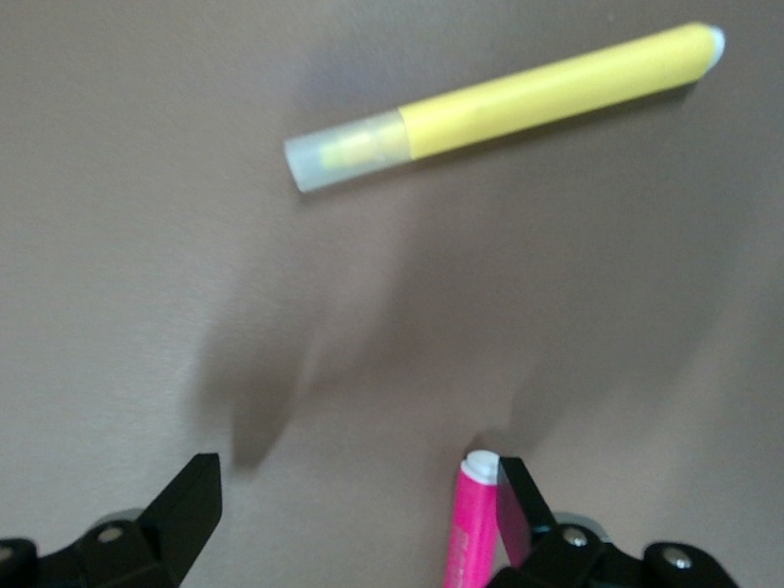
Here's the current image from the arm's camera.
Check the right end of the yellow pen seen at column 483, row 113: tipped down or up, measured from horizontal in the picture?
Up
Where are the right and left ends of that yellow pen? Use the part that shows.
column 724, row 44 and column 290, row 168
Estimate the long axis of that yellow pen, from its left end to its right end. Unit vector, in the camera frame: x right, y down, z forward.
x=0.96, y=-0.28, z=0.00
